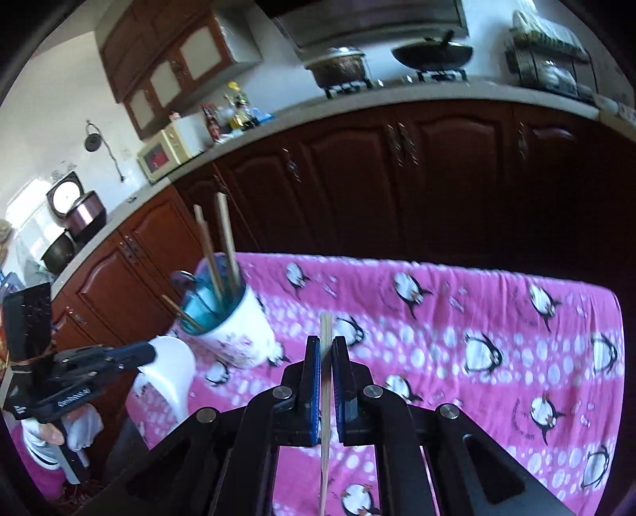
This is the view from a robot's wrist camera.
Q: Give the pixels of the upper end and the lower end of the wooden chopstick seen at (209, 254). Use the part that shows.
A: (198, 203) and (223, 304)
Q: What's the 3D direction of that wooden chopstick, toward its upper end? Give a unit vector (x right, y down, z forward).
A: x=-0.15, y=-0.96, z=-0.23
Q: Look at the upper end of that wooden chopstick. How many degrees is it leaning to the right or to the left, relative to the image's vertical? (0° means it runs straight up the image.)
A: 14 degrees to the left
